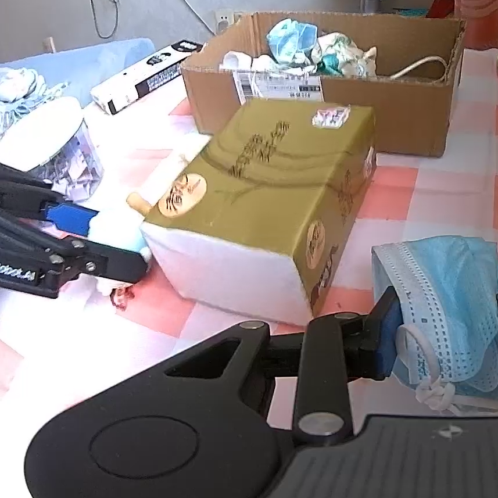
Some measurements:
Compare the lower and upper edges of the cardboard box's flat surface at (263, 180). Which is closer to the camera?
lower

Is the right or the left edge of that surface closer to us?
right

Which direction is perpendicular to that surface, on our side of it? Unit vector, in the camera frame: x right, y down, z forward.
(-0.25, -0.65, -0.71)

